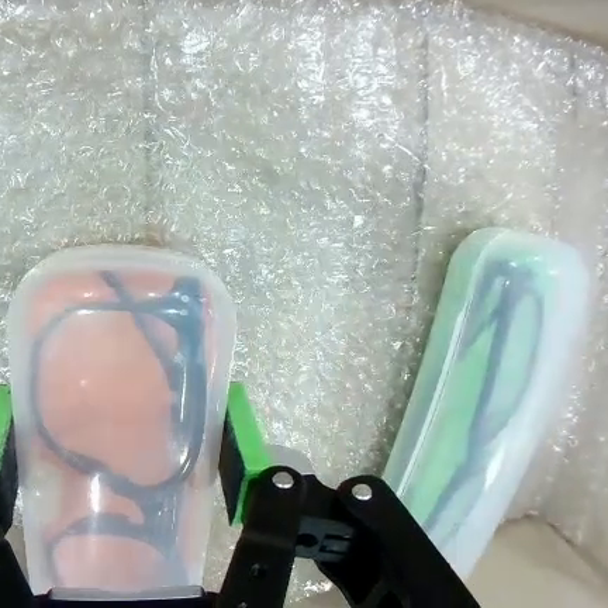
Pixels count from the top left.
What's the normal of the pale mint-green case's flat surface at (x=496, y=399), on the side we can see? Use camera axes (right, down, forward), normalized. x=0.33, y=0.28, z=-0.90
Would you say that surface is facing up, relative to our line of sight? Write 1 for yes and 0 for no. 0
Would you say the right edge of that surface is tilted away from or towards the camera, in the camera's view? away from the camera
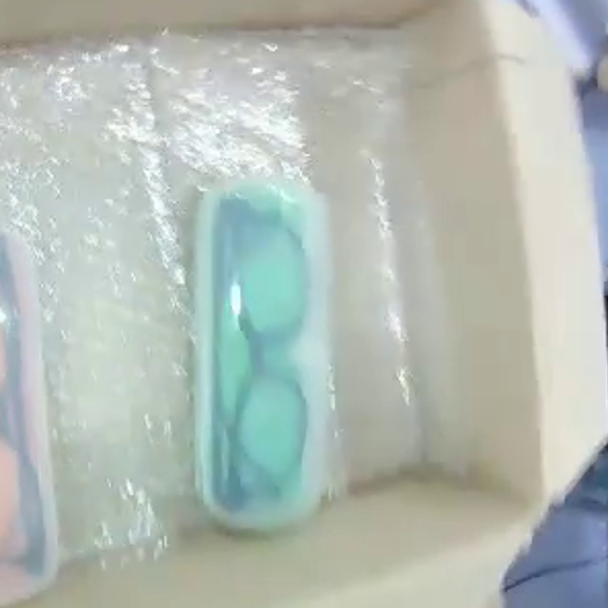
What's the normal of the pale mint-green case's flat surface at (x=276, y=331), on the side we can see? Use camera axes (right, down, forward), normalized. x=0.48, y=-0.04, z=-0.88
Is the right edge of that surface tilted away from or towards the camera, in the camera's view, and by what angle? away from the camera by 26 degrees
